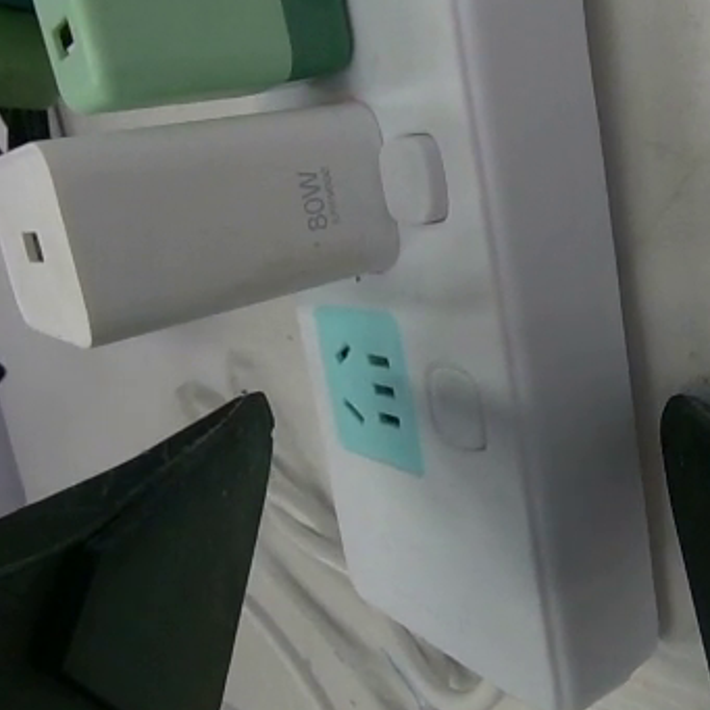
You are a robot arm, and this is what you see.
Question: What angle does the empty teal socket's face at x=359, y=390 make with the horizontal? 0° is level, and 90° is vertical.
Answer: 1 degree.

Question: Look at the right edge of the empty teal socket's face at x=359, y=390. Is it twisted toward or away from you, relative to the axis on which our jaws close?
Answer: Toward me.

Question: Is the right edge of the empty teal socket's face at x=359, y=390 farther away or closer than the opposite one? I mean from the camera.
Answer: Closer.

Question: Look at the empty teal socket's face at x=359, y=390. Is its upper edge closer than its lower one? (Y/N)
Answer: Y

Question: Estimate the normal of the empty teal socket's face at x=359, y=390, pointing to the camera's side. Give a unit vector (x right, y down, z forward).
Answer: (-0.83, 0.26, -0.49)

